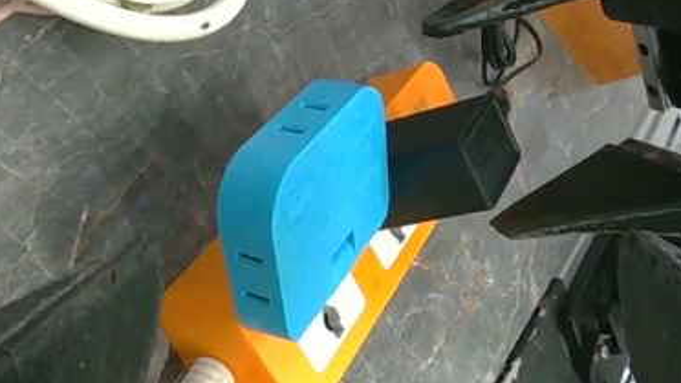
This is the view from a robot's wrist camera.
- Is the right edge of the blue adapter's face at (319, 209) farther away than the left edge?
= yes
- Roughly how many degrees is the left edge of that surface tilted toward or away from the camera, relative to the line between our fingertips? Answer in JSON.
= {"direction": "toward", "degrees": 65}
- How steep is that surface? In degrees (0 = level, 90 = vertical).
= 25°
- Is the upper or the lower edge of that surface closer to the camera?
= the upper edge
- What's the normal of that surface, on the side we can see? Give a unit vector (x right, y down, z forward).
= x=0.88, y=0.20, z=-0.42
